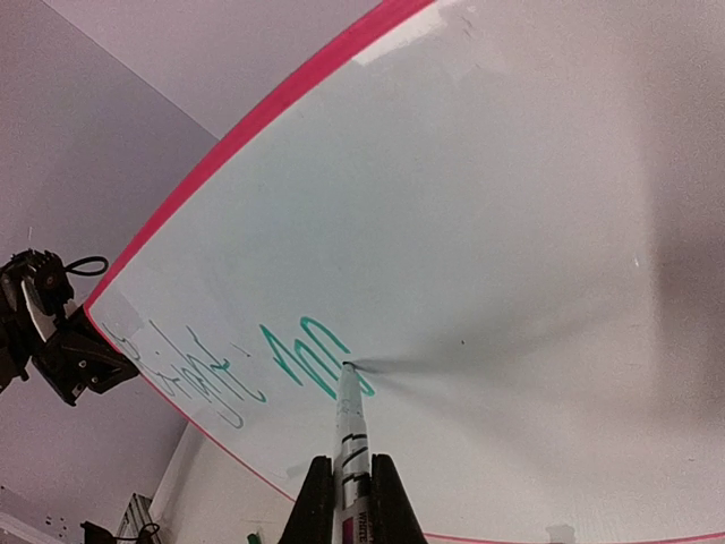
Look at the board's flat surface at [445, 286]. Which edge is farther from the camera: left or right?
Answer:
left
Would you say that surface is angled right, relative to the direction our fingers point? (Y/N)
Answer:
N
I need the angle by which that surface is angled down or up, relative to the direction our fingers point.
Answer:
15° down
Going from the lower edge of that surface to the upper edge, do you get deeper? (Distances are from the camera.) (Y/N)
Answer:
N
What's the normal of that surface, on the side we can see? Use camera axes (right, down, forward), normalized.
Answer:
[-0.35, 0.61, -0.71]
